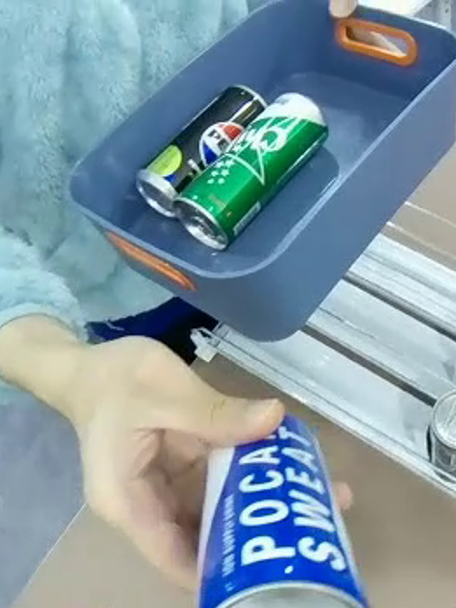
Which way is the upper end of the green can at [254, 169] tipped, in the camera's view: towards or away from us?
Away from us
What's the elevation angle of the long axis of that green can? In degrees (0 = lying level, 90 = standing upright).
1°
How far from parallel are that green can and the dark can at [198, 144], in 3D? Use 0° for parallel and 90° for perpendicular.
3°
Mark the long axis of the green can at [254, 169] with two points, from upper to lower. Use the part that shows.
[318, 106] and [192, 234]
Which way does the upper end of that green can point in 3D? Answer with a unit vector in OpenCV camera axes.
[0.63, -0.73, 0.26]
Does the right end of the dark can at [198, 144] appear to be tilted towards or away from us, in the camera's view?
Away from us
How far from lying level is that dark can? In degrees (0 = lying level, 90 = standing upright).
1°
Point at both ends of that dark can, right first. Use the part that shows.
[254, 90] and [144, 199]
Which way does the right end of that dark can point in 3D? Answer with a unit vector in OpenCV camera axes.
[0.63, -0.74, 0.21]
